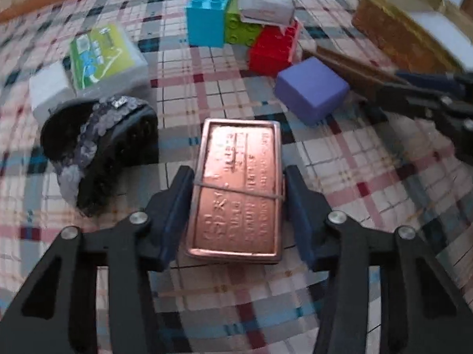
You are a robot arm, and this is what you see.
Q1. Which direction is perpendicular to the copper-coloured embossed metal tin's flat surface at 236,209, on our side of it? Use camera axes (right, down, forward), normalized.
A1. x=-0.03, y=-0.35, z=-0.93

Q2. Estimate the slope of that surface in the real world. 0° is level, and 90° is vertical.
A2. 5°

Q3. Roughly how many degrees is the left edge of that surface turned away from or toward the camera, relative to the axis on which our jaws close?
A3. 2° away from the camera

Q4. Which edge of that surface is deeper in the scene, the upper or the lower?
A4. The upper edge

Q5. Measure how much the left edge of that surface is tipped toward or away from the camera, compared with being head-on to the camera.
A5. 1° away from the camera

